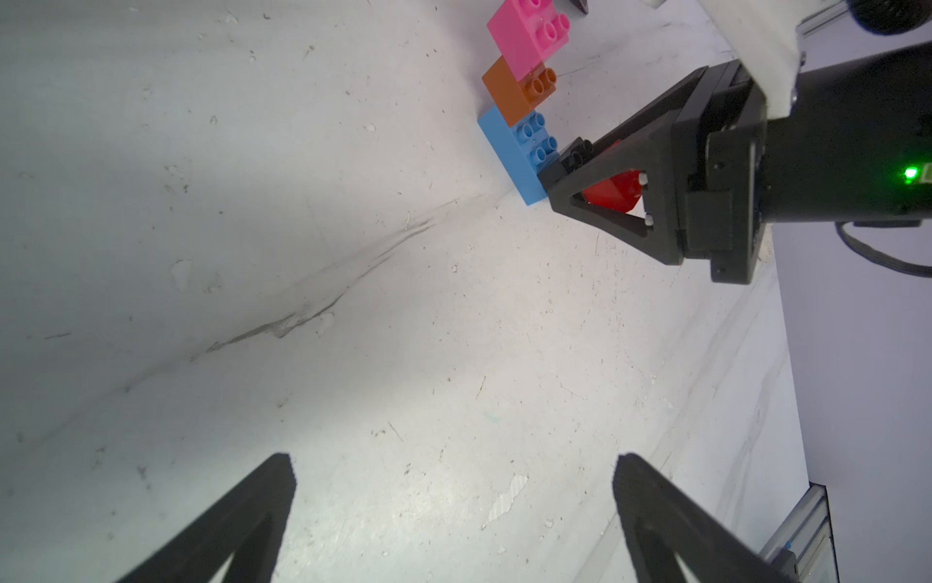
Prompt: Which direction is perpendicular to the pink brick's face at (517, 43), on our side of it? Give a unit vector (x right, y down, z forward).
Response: [-0.65, 0.53, -0.54]

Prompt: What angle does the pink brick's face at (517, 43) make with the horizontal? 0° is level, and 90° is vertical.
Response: 89 degrees

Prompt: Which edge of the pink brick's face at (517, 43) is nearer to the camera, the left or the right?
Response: the right edge

